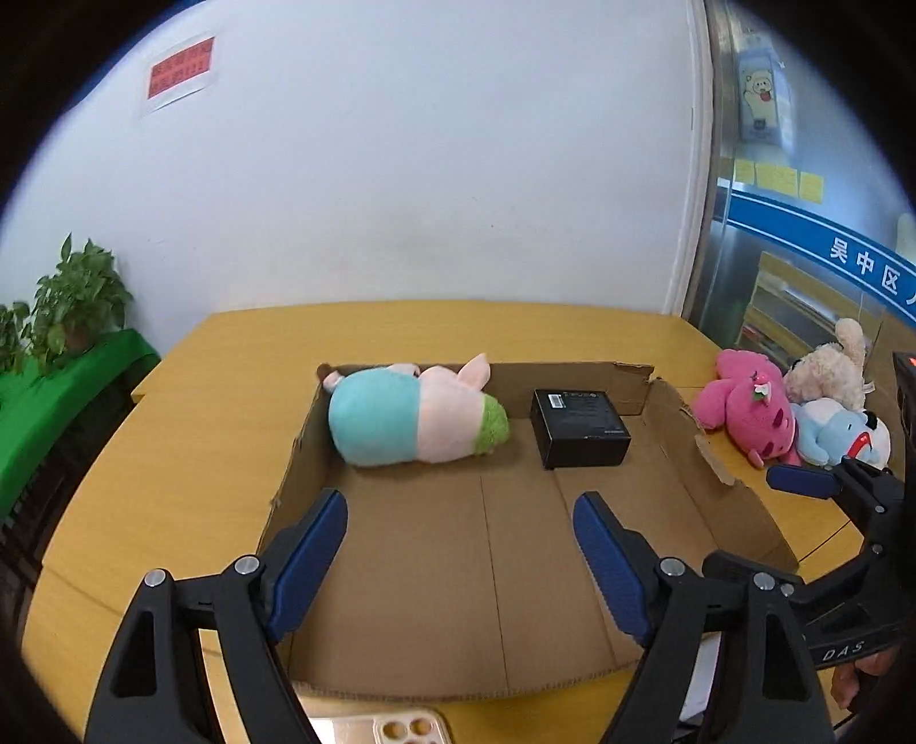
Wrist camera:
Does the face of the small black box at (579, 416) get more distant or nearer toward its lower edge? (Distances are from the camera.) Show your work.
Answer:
Normal (right, down, forward): [0.03, -0.86, -0.51]
Result: nearer
